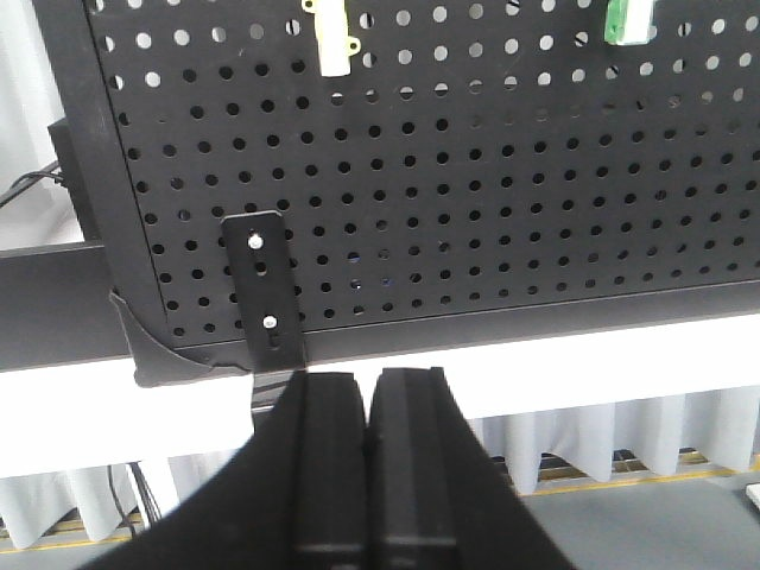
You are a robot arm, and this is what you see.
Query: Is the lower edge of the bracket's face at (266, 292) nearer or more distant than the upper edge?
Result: More distant.
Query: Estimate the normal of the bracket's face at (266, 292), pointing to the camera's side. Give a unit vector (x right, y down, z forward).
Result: x=0.15, y=0.43, z=-0.89
